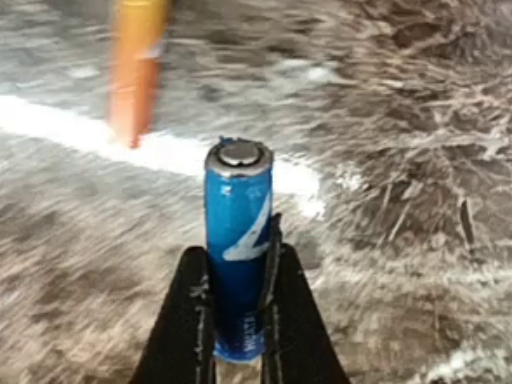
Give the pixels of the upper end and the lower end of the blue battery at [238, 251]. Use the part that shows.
[240, 140] and [235, 362]
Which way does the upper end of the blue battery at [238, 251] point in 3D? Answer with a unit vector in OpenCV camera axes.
x=0.03, y=-0.86, z=-0.51
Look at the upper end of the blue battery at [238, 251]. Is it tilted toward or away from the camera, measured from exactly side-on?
Toward the camera
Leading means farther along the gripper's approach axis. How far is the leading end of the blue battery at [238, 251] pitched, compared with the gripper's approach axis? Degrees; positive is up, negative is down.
74
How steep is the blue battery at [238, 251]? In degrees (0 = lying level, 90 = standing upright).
3 degrees
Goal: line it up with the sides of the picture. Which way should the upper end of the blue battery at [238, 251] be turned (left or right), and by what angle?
Turn it left by 1 degree
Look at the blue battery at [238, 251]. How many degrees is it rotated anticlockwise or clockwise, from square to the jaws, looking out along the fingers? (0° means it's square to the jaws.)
Clockwise by 1 degree
